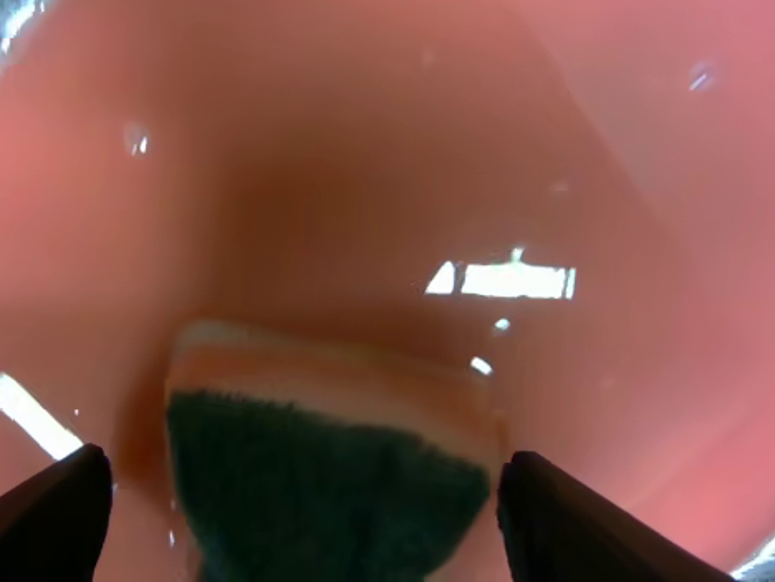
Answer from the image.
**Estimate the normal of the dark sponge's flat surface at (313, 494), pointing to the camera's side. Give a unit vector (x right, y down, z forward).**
x=0.08, y=0.08, z=-0.99

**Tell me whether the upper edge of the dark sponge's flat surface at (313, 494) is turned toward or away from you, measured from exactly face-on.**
Toward.

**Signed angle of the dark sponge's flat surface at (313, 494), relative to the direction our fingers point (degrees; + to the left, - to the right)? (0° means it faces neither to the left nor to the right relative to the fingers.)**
4

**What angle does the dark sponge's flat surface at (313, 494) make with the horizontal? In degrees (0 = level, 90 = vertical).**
7 deg.

